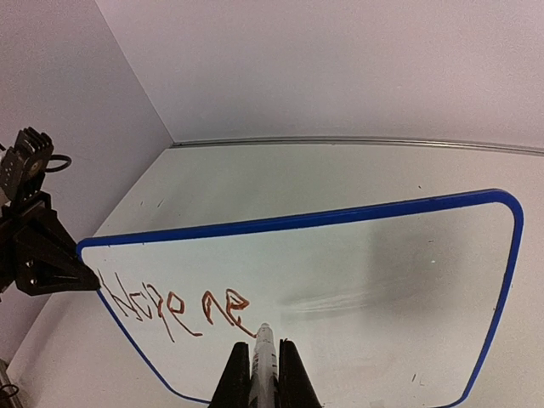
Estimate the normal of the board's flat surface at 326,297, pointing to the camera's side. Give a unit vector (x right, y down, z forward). [-0.22, 0.42, -0.88]
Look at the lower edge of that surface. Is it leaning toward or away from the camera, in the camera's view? Away from the camera
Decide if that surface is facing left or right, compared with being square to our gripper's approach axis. Left
